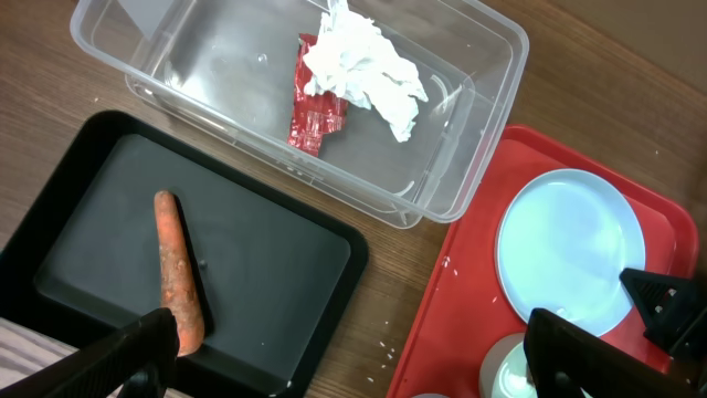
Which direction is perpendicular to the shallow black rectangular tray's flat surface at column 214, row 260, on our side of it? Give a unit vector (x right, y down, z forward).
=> [0.16, -0.08, -0.98]
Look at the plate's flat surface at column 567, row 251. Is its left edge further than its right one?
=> No
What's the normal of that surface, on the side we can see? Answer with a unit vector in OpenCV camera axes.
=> [0.15, -0.08, -0.99]
